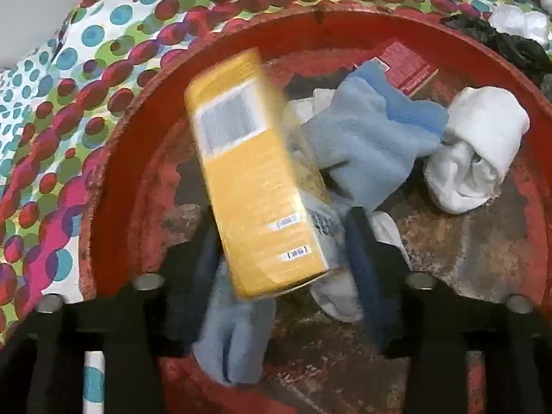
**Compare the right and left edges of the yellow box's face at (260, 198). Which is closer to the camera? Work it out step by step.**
Normal (right, down, forward): (-0.33, -0.17, -0.93)
Result: the right edge

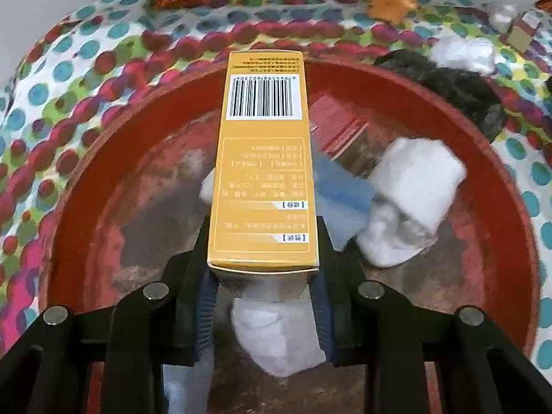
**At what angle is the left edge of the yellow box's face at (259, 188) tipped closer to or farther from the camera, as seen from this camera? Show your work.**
Normal (right, down, forward): (-0.05, -0.30, -0.95)
Result: 6 degrees farther from the camera

